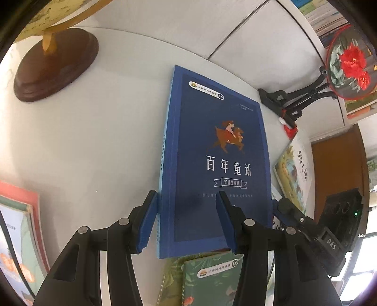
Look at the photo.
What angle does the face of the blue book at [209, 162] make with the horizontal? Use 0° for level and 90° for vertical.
4 degrees
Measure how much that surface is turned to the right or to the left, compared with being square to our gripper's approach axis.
29 degrees to the right
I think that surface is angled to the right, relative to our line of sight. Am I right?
yep
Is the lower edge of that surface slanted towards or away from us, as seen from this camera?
towards us
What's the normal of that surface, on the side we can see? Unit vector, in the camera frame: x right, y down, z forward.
[0.44, -0.29, -0.85]
